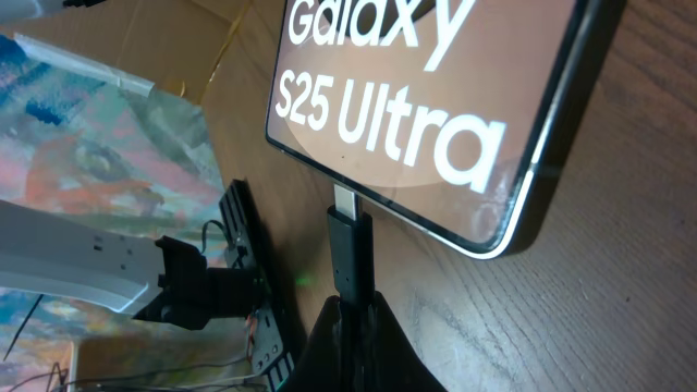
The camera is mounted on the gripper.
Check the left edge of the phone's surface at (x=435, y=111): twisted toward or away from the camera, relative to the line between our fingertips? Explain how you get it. Normal (right, down, forward): (-0.75, -0.03, -0.66)
Line between the fingertips: (1.00, 0.01, 0.00)
Result: away from the camera
